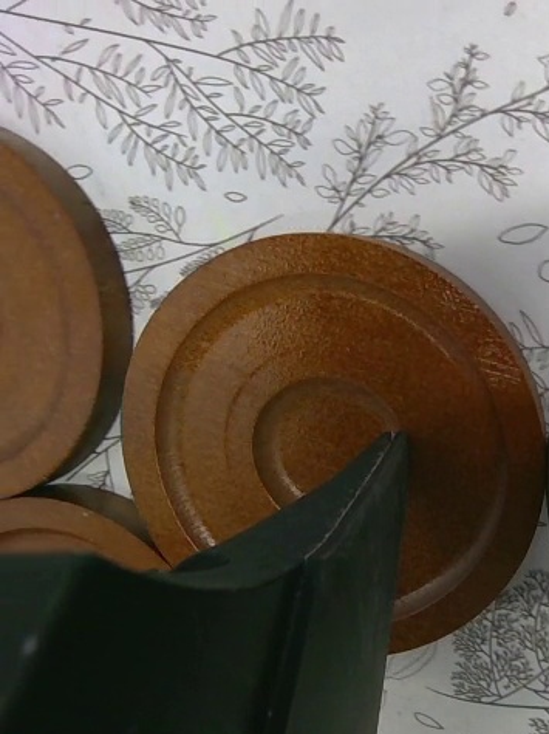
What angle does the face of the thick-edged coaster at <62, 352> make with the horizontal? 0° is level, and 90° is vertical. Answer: 4 degrees
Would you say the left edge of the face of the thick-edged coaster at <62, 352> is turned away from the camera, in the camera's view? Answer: yes
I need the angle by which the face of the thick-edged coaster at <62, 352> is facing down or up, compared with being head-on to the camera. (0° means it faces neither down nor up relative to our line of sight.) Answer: down by 10 degrees
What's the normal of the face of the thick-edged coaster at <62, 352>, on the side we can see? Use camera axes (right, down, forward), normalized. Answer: x=-0.55, y=0.13, z=-0.82
